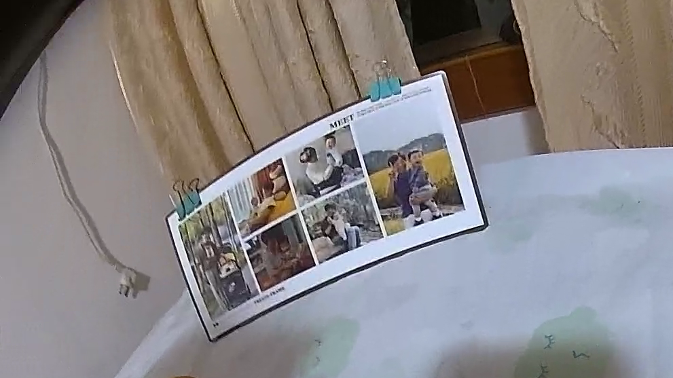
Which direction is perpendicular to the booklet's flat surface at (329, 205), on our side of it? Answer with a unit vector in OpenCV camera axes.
(-0.34, -0.03, -0.94)
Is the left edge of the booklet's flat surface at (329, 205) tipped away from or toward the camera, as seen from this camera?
Away
